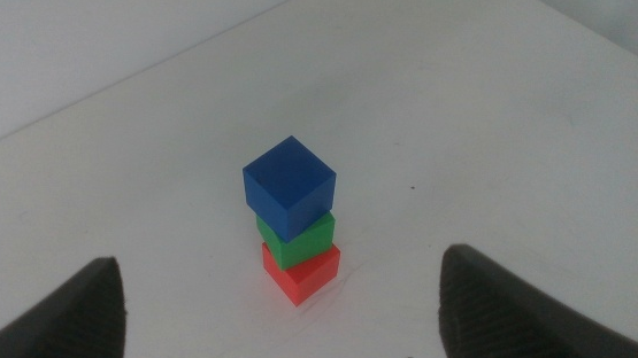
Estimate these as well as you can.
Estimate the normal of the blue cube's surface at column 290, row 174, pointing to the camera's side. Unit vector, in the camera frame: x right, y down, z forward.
[0.04, -0.47, -0.88]
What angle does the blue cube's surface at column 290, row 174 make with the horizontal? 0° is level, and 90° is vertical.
8 degrees
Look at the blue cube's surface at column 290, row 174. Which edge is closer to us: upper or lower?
lower
